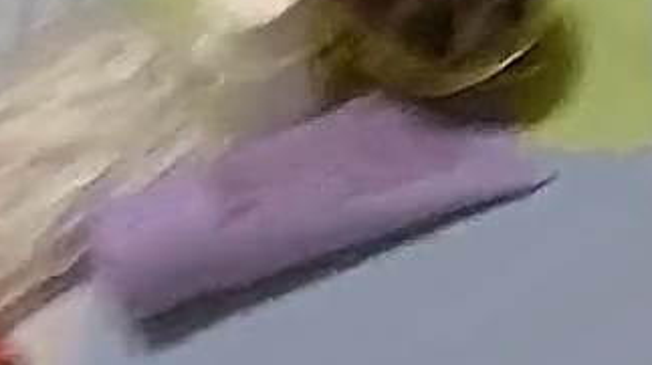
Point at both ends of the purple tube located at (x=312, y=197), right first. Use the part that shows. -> (x=535, y=130) and (x=89, y=265)
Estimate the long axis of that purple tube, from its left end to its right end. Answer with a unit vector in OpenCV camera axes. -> [0.91, -0.27, 0.32]
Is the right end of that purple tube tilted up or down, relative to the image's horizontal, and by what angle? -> 17 deg up
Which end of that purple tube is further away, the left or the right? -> Right
